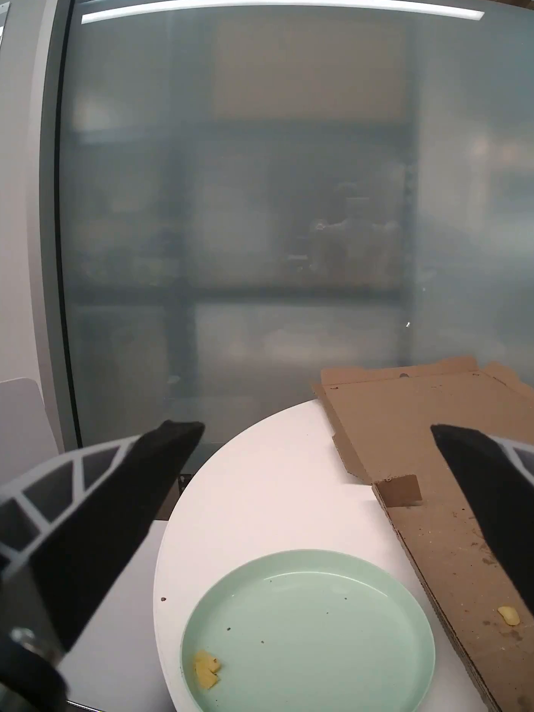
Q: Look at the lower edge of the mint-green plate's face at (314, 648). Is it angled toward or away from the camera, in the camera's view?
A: toward
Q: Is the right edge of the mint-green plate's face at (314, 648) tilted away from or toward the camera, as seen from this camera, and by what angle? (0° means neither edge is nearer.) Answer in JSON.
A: {"direction": "none", "degrees": 0}
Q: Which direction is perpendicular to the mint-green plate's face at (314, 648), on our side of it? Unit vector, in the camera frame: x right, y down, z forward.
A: x=-0.03, y=-0.96, z=-0.28
